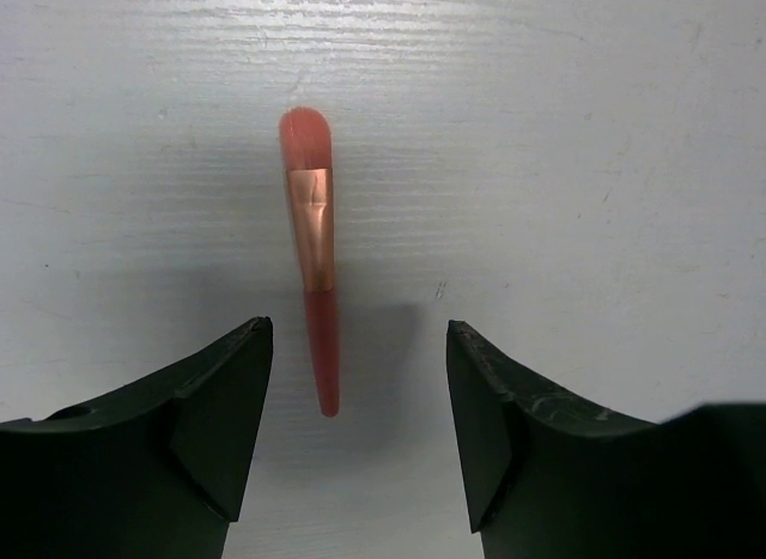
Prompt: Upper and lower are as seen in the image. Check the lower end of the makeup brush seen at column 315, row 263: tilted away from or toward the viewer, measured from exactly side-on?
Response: away from the viewer

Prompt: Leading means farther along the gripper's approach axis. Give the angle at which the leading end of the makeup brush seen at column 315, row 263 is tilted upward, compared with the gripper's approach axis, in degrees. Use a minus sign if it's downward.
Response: 59

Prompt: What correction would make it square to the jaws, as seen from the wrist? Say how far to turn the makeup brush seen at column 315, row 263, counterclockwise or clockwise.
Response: turn it clockwise by 3 degrees

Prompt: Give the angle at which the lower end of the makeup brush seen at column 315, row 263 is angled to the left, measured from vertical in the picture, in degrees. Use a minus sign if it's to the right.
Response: -6

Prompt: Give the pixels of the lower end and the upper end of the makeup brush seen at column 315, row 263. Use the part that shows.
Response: column 331, row 416 and column 300, row 108

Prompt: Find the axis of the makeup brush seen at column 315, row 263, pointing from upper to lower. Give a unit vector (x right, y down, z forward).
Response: [0.05, 0.94, 0.34]

